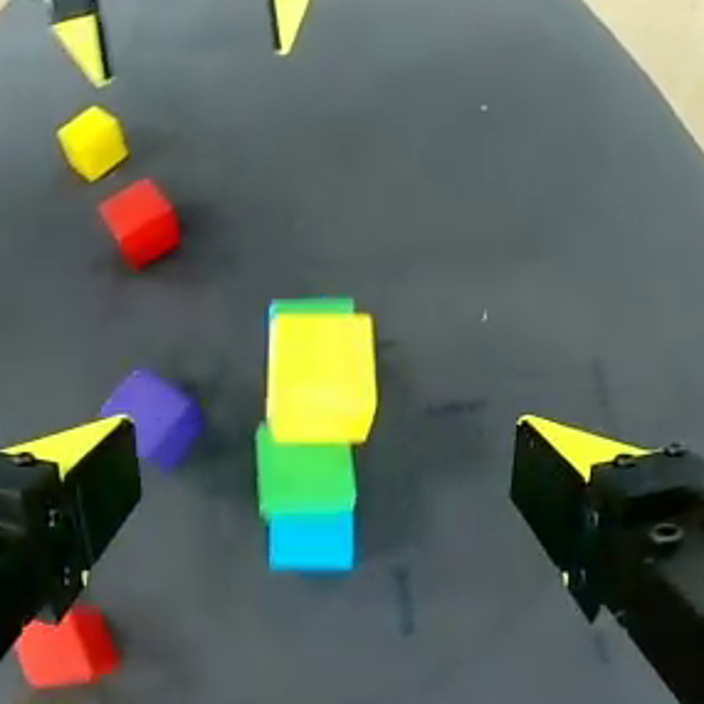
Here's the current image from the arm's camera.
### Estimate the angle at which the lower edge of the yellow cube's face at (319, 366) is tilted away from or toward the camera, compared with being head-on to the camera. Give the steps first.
Normal (right, down, forward): (0.04, -0.44, -0.90)
Result: toward the camera by 25°

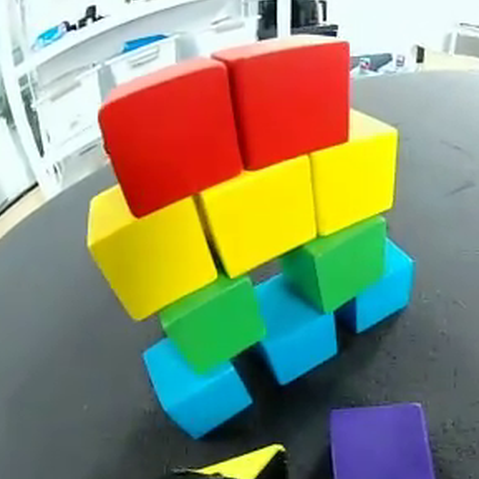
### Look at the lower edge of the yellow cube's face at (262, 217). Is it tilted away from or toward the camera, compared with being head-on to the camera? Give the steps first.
Normal (right, down, forward): (0.33, 0.47, -0.82)
Result: away from the camera

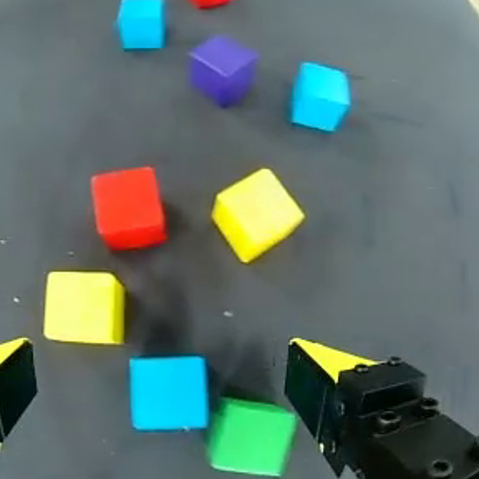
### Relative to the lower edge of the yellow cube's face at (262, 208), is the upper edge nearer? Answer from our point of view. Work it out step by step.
Normal (right, down, forward): (0.16, -0.30, -0.94)
Result: no

